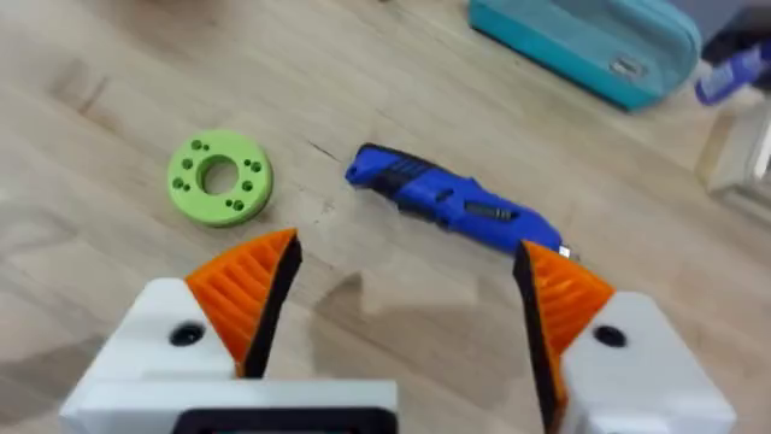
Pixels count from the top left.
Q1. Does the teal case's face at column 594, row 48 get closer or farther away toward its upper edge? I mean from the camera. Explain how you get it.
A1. Normal (right, down, forward): [-0.38, 0.63, -0.67]
Result: Closer.

